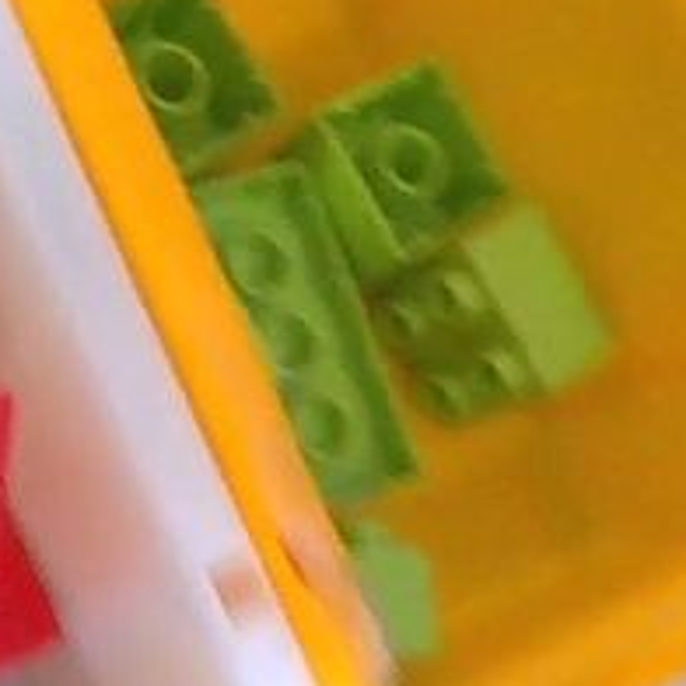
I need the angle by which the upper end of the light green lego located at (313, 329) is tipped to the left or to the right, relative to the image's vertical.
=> to the left by 22°
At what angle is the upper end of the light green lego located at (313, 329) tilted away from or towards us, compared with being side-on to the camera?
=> away from us by 6°
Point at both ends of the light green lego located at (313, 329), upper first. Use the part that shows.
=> (245, 164) and (380, 491)
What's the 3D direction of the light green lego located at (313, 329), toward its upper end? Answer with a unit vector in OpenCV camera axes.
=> (-0.38, -0.92, 0.09)
